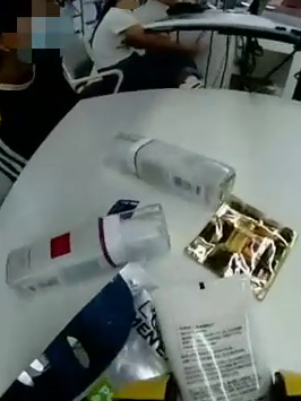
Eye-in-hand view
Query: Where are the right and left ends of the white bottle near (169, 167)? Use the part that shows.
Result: (229, 193) and (108, 145)
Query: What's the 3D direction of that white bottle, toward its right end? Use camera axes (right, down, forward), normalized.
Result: [0.77, 0.39, -0.51]
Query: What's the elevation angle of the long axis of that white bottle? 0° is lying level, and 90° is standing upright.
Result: 1°
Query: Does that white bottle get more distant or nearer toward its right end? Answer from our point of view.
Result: Nearer
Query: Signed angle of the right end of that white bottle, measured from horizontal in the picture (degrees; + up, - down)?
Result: -22
